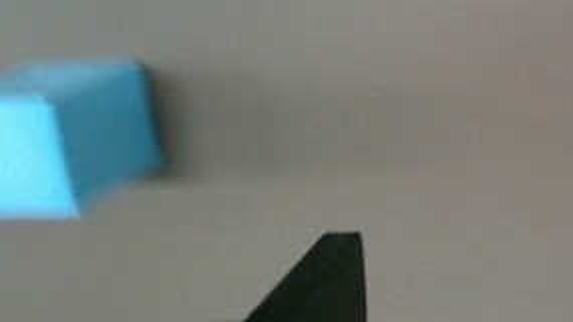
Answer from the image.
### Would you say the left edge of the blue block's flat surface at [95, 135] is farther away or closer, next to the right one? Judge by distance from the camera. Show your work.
Normal (right, down, forward): [0.87, 0.03, -0.49]
Result: closer

